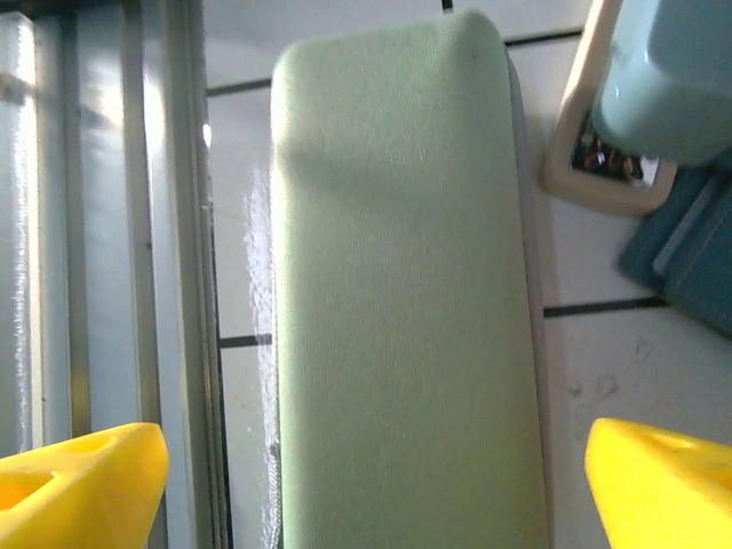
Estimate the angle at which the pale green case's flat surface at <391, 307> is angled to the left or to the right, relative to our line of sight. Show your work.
Normal (right, down, forward): [-0.09, -0.12, -0.99]
Result: To the left by 2°
